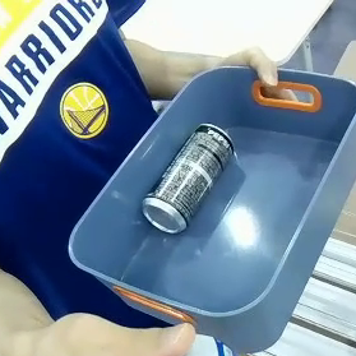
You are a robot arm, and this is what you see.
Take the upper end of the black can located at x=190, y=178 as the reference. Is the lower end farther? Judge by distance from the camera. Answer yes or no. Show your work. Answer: Ends: lower x=158, y=228; upper x=222, y=129
Axis, upper to lower (right, down, forward): [-0.49, 0.77, -0.40]
Result: No.
